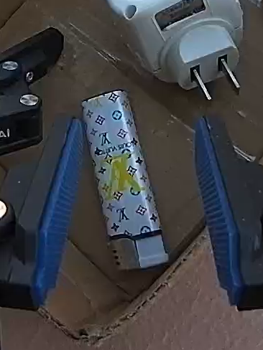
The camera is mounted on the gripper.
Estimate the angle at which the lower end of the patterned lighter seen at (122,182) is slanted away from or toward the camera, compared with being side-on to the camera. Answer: Toward by 7 degrees.
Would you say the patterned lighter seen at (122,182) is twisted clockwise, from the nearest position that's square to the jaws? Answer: No.
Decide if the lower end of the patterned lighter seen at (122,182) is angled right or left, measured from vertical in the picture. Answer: Right.
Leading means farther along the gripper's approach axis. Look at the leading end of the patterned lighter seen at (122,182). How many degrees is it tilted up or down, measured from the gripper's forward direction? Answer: Up by 47 degrees.
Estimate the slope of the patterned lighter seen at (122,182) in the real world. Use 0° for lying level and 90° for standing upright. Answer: 1 degree.
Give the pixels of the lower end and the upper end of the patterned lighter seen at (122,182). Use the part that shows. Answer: (141,271) and (104,92)
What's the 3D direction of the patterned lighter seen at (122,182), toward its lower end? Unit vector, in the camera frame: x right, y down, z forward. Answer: [0.20, 0.97, -0.13]
